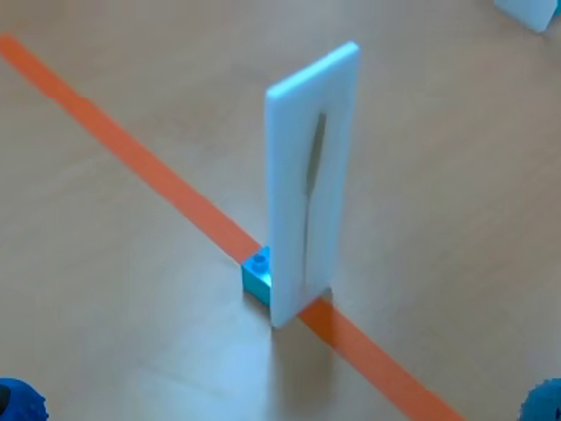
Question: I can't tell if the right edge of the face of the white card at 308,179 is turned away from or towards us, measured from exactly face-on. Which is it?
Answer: away

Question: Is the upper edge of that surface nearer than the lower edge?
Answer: yes

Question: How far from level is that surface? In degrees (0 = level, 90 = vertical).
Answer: 86°

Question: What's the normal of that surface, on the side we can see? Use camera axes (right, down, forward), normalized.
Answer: x=0.72, y=0.46, z=-0.52

